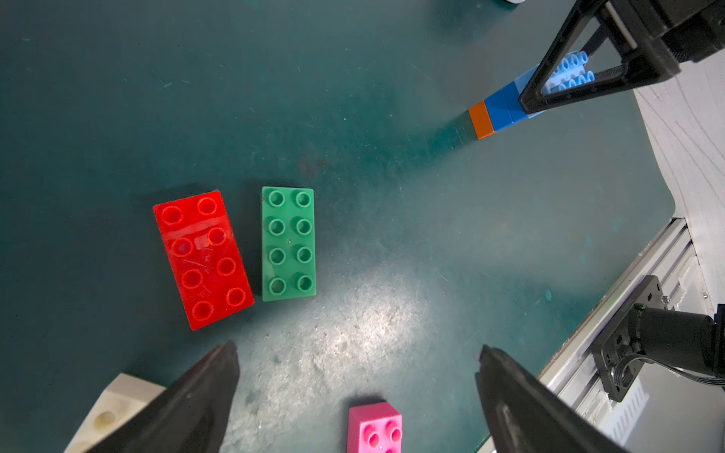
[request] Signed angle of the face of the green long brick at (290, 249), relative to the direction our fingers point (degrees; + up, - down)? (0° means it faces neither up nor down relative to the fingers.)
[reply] 35
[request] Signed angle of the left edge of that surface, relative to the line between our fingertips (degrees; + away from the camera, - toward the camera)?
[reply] -22
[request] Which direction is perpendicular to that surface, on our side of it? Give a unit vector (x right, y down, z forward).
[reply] [0.39, -0.11, -0.92]
